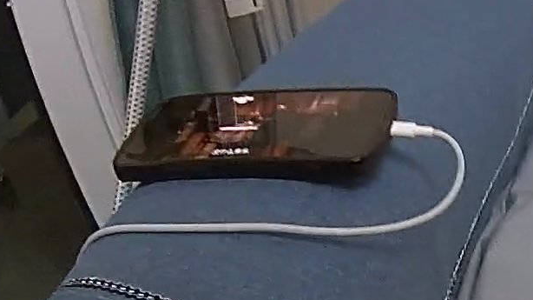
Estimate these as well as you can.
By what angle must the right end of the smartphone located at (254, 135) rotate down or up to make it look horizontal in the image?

Turn it 3° down.

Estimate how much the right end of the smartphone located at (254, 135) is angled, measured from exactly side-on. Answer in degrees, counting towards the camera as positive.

22

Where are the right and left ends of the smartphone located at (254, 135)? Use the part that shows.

(396, 131) and (113, 147)

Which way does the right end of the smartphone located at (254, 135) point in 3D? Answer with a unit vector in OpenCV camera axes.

(0.94, -0.01, -0.34)

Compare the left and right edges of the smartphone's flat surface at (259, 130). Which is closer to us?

Right.

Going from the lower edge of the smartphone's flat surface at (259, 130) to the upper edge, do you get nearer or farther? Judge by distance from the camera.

Farther.

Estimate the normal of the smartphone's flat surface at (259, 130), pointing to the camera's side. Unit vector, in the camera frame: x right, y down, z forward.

(-0.20, -0.82, -0.53)

